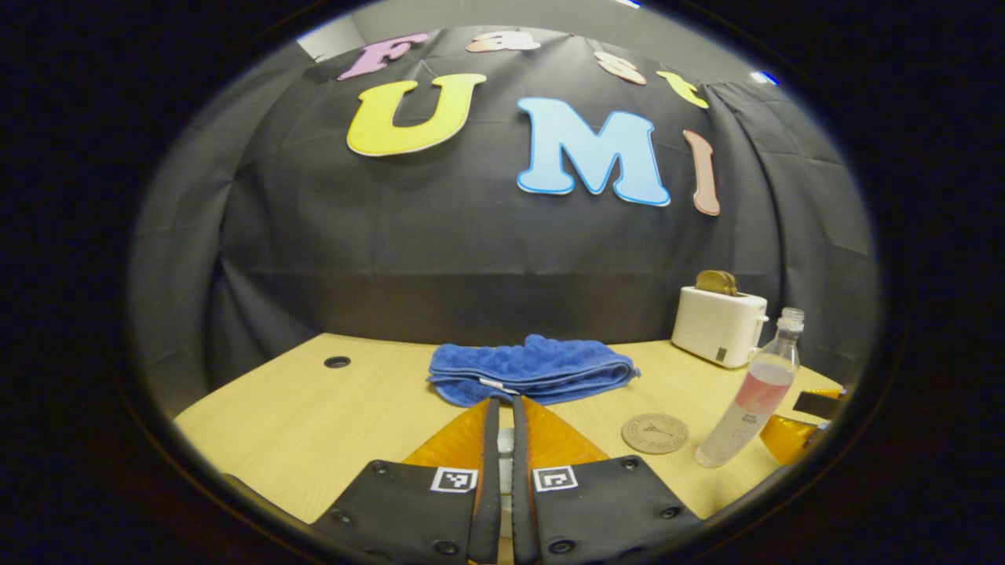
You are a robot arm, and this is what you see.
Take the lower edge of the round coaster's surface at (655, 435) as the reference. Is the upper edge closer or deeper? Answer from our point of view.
Deeper
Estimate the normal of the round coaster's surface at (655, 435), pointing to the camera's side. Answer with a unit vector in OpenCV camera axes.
[0.01, -0.99, -0.12]
